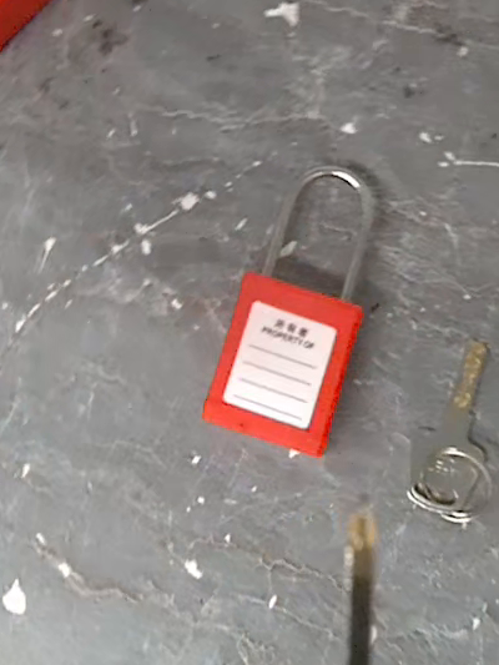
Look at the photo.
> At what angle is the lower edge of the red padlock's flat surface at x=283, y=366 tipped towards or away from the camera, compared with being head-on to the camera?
towards by 7°
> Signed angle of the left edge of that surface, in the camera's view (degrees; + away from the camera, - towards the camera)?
3
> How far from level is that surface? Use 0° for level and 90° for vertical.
0°
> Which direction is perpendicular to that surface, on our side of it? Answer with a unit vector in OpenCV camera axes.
[-0.09, -0.16, -0.98]
